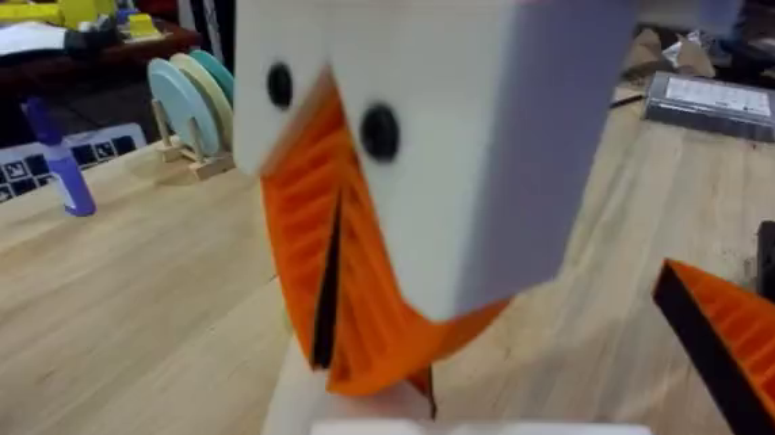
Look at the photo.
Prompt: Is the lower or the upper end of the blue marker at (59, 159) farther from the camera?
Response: Lower

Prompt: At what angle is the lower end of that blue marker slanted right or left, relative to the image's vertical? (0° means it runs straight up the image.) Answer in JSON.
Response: {"direction": "right", "degrees": 26}

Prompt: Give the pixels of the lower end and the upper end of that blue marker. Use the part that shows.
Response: (86, 215) and (29, 98)

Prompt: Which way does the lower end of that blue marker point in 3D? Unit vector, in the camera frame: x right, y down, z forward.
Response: x=0.09, y=0.87, z=0.49

